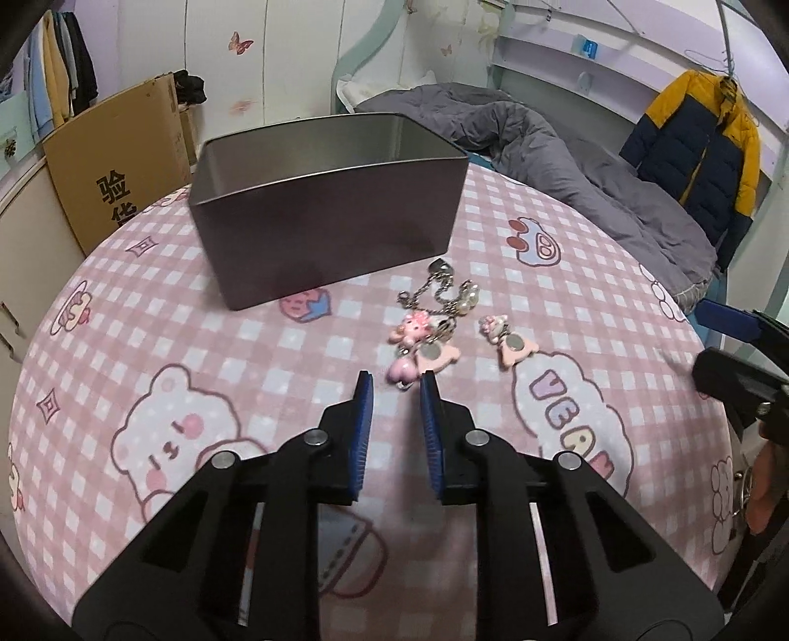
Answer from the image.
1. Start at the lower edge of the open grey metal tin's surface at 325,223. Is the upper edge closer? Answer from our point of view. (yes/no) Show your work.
Normal (right, down, forward): [0.43, 0.75, -0.51]
Result: Yes.
